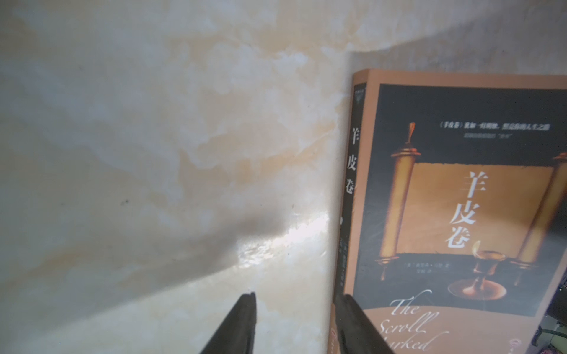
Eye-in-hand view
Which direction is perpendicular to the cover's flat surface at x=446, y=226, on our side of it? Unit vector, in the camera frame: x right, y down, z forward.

[0.03, 0.29, -0.96]

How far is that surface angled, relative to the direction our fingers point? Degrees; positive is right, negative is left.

3

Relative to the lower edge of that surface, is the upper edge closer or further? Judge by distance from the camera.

closer

